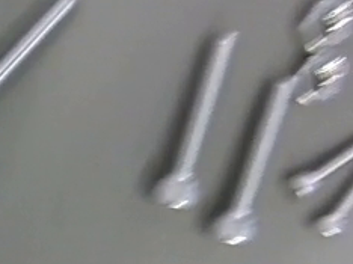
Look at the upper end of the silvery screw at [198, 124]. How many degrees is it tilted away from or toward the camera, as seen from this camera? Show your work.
Ends: upper [228, 31]; lower [171, 208]
Axis, lower to upper (right, down, forward): [0.24, -0.96, 0.11]
Result: 7 degrees away from the camera
